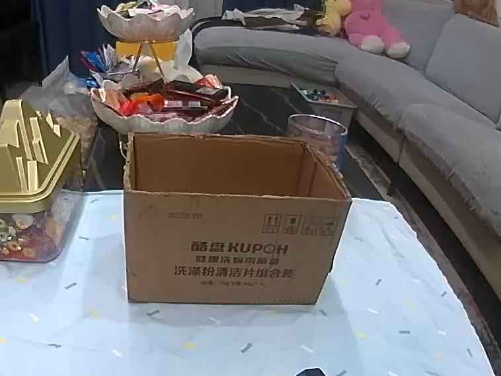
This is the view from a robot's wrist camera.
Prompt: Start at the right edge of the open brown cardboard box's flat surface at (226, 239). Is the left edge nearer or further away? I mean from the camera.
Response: Nearer

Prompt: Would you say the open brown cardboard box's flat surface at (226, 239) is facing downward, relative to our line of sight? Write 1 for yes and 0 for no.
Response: 1

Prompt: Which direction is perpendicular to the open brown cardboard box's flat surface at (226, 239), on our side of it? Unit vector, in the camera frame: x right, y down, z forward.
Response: (0.17, 0.52, -0.84)

